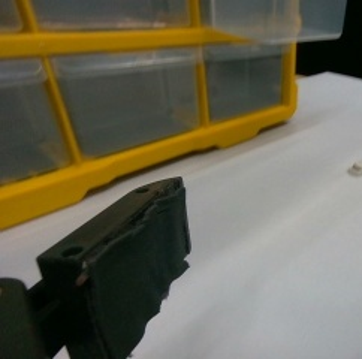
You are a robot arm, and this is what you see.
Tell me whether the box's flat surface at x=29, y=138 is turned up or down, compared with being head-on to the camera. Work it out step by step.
Normal (right, down, forward): (0.54, 0.34, -0.77)
Result: Down.

